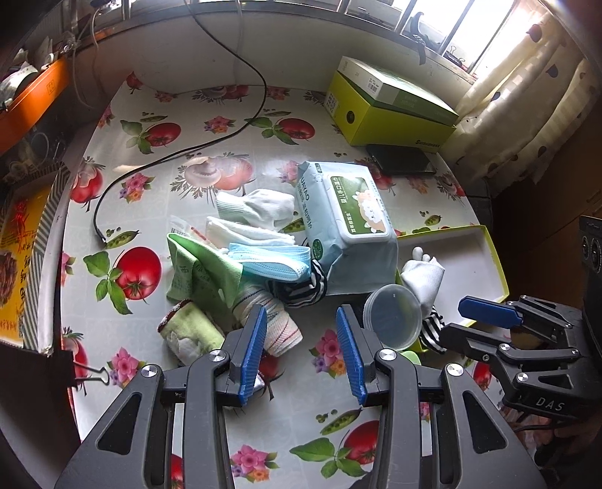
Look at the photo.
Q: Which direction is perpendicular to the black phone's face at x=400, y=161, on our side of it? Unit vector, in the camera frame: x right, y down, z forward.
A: [0.20, -0.42, -0.89]
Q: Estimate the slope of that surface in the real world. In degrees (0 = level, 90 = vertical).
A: 1 degree
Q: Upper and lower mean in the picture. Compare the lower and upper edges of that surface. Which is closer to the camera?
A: lower
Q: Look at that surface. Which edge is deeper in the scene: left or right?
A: right
